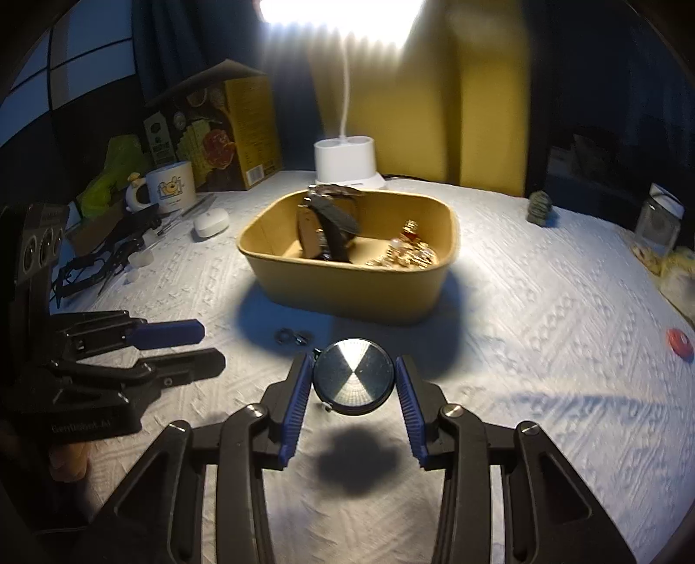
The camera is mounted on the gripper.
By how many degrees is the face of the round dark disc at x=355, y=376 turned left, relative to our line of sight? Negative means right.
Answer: 2
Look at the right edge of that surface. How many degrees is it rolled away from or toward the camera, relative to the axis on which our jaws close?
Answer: 3 deg toward
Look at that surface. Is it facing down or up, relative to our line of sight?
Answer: Up
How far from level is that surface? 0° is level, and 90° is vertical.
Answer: 4 deg
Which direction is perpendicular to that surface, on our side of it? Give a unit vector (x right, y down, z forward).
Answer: x=-0.05, y=-0.72, z=-0.70
